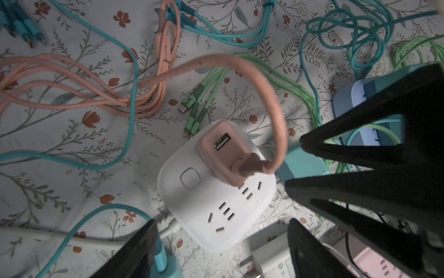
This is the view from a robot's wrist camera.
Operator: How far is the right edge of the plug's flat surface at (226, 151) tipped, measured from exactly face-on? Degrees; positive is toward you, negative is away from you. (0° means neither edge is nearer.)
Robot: -14
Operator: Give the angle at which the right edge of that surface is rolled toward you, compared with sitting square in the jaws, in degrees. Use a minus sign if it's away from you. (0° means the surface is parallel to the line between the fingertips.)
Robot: -12
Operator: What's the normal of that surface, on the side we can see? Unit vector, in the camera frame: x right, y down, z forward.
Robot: x=0.21, y=-0.15, z=-0.97
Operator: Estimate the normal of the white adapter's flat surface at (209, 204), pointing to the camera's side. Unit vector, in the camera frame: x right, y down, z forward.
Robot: x=0.23, y=-0.12, z=-0.97
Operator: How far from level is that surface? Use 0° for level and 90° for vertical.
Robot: 1°
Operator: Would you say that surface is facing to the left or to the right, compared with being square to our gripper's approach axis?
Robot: to the right
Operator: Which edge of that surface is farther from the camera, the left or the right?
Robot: the right edge
